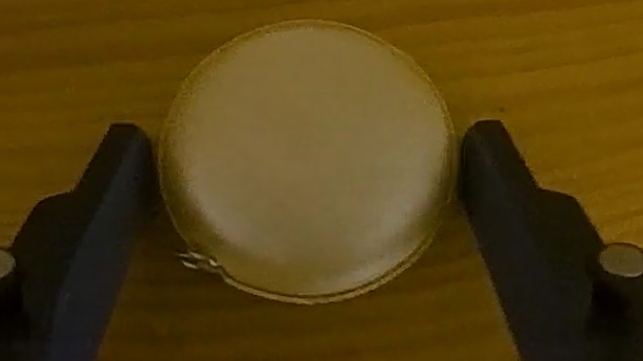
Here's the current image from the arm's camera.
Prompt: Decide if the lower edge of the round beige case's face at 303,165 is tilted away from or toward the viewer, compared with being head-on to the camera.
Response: toward

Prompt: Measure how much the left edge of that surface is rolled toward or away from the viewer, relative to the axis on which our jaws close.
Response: 1° away

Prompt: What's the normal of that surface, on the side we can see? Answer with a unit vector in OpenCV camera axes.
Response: [0.01, -0.25, -0.97]

